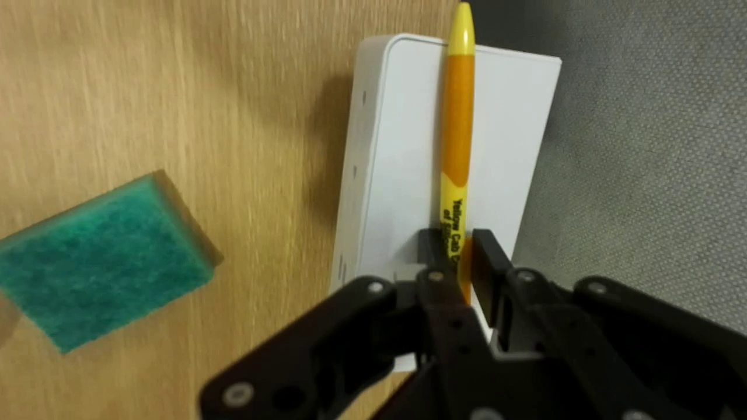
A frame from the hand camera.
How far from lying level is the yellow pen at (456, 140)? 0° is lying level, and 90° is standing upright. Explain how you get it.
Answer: Ends: upper (462, 2); lower (451, 266)
Axis, lower to upper (right, down, forward): (-0.01, -0.96, -0.30)
Up: (0.25, 0.34, -0.91)
Result: 4 degrees.
